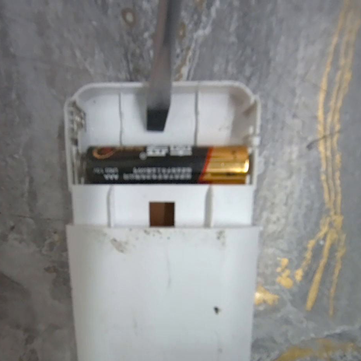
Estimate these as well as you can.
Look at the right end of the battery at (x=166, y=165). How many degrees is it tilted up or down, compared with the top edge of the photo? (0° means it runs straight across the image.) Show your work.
Ends: right (x=249, y=167); left (x=83, y=163)
Result: Down by 1 degree

